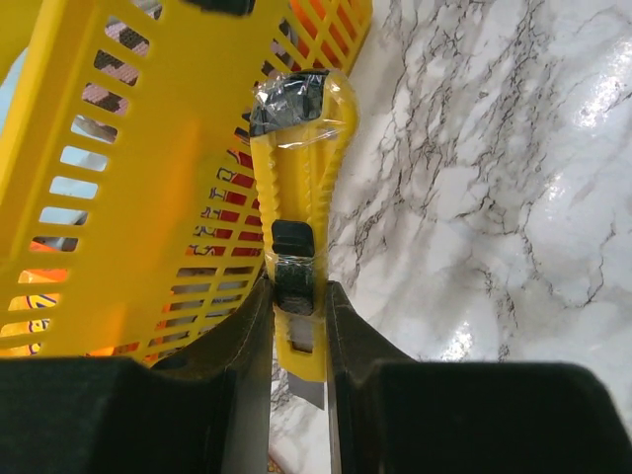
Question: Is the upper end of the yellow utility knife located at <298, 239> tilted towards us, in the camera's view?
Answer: Yes

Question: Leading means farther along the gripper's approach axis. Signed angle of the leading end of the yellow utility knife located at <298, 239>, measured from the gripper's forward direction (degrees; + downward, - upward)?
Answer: -74

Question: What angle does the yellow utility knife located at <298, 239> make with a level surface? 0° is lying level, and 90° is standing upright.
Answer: 34 degrees

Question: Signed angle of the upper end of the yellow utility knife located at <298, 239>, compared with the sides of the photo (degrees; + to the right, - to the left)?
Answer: -1

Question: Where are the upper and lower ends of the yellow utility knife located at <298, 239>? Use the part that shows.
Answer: <296, 68> and <301, 408>

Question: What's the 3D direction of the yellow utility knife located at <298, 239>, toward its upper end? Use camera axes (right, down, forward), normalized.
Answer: x=0.01, y=-0.83, z=-0.55

